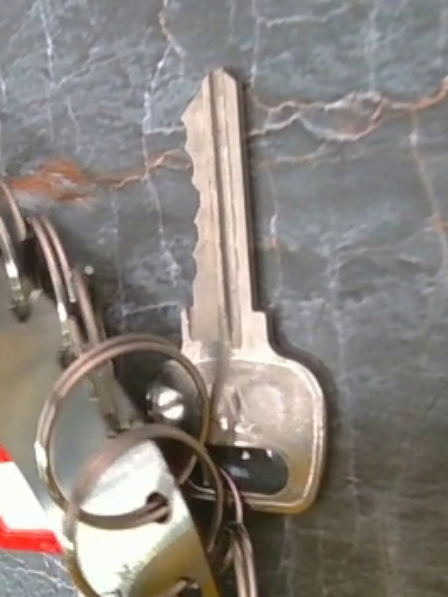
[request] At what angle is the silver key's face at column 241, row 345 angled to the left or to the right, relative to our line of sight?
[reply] to the left by 31°
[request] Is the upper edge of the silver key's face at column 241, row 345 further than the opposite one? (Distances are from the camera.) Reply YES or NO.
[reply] NO
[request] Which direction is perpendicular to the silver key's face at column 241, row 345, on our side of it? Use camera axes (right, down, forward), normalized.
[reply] [-0.53, 0.08, -0.85]
